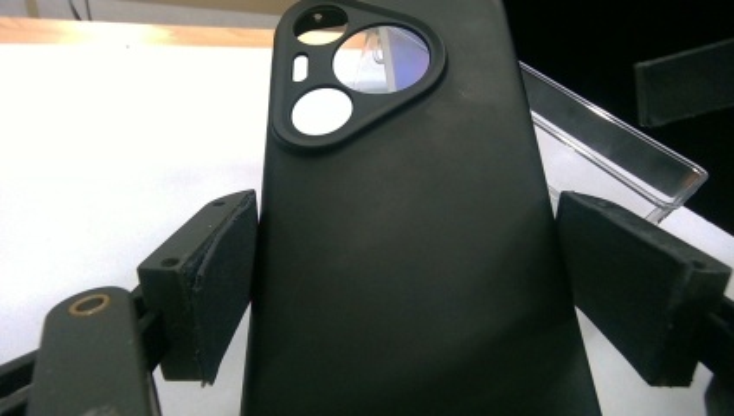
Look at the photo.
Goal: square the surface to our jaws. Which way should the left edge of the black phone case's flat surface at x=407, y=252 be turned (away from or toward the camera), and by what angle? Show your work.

Normal (right, down, forward): (-0.05, -0.33, -0.94)
Line between the fingertips: (1.00, 0.00, 0.00)
Result: Turn it 3° toward the camera.

